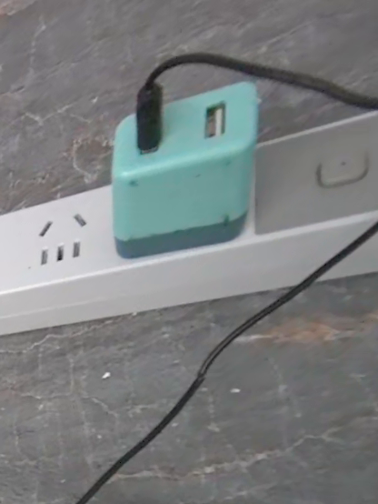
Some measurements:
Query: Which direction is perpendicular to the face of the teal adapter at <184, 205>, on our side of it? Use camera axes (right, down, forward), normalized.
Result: (0.04, 0.72, -0.69)
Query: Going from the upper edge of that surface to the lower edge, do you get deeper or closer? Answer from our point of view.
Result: Deeper.
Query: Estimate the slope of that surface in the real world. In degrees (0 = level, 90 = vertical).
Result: 87 degrees.
